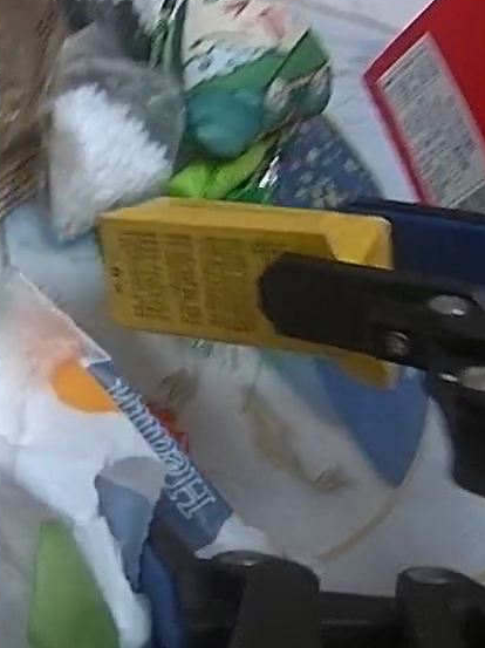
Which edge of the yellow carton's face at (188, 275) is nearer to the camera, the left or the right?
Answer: Right.
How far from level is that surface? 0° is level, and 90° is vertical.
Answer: 87°.
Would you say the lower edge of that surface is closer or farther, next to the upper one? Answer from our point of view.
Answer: Farther.
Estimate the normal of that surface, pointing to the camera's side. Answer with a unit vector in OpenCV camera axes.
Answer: [-0.52, 0.41, -0.75]
